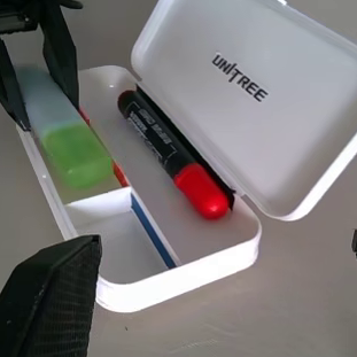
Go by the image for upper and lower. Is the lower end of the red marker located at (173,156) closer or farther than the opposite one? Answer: closer
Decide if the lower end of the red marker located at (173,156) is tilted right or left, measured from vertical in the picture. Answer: right
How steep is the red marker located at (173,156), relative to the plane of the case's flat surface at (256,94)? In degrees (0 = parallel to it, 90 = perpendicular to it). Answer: 1°
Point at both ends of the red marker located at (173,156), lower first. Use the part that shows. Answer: (222,216) and (122,93)
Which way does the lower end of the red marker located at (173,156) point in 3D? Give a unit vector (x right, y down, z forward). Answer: (0.47, 0.60, -0.65)
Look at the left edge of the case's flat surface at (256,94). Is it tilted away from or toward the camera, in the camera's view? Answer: away
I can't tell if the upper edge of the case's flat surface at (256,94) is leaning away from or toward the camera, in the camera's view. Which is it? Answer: away
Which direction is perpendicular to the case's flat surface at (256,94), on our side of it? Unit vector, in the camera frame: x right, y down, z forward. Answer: (-0.71, -0.17, -0.68)
